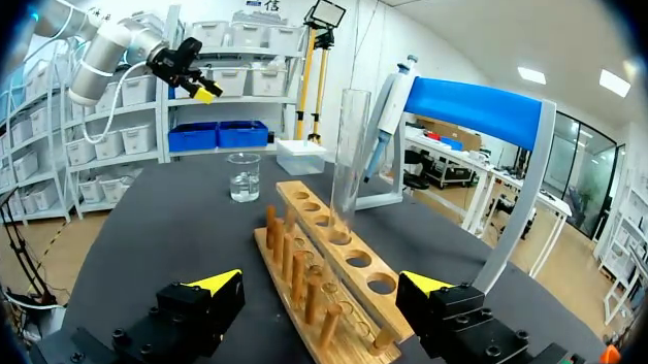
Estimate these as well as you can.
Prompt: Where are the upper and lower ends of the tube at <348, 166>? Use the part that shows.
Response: <357, 89> and <337, 243>

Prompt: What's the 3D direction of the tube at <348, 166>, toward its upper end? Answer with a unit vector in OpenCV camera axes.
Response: [0.08, -0.92, -0.39]

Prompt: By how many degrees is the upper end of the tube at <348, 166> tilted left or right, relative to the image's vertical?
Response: 7° right

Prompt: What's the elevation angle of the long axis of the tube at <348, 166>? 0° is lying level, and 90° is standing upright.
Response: 87°

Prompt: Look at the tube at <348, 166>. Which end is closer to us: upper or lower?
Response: Upper

